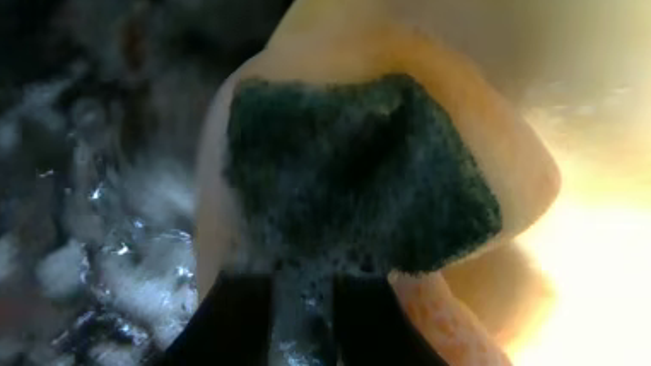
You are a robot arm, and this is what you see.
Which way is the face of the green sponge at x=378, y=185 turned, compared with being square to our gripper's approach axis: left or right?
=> Right.
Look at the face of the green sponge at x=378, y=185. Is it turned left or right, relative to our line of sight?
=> Right.
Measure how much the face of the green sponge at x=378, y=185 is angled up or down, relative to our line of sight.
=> 18 deg down.
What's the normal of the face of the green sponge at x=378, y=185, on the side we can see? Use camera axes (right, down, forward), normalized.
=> [0.23, 0.29, -0.93]
